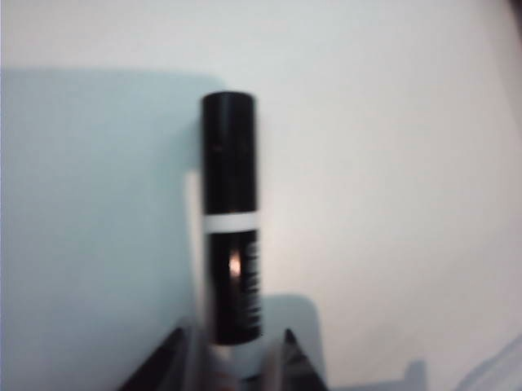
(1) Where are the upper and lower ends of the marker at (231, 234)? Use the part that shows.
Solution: (225, 91) and (238, 388)
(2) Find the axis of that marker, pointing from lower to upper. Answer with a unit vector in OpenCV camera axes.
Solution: (-0.04, -1.00, 0.01)
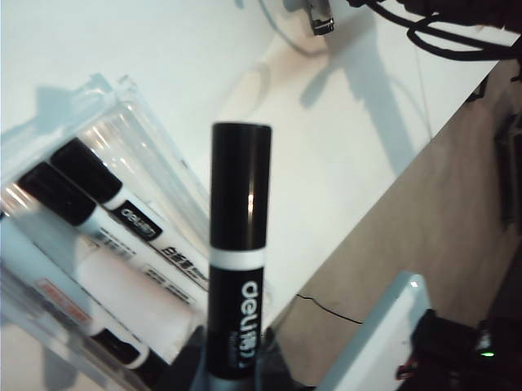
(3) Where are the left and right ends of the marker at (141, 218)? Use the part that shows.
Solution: (59, 149) and (214, 281)
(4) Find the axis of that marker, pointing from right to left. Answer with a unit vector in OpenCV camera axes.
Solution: (-0.49, -0.63, -0.60)
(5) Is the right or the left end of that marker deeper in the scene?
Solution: Right.
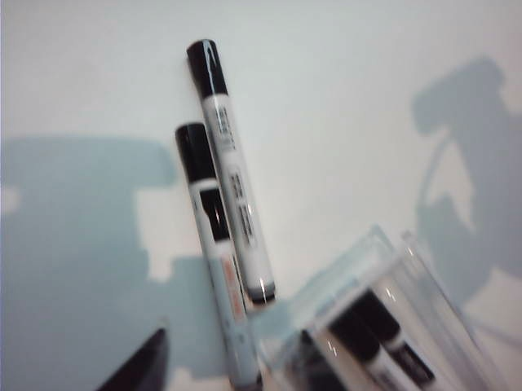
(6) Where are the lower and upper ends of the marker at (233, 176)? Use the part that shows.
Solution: (263, 303) and (200, 40)
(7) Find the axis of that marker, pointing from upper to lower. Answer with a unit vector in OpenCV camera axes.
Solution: (0.23, 0.97, -0.06)
